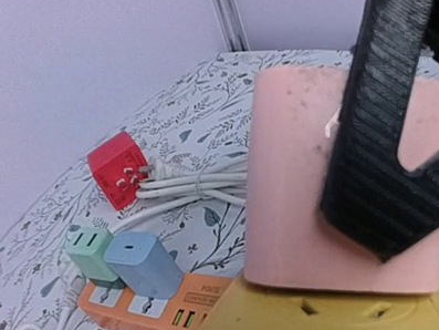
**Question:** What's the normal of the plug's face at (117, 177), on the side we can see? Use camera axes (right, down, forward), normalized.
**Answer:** (0.42, 0.35, -0.84)

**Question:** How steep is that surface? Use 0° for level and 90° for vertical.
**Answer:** 89 deg.

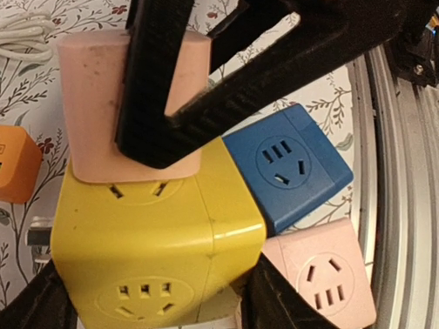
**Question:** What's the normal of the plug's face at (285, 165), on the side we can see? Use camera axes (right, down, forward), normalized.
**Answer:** (0.12, -0.41, -0.90)

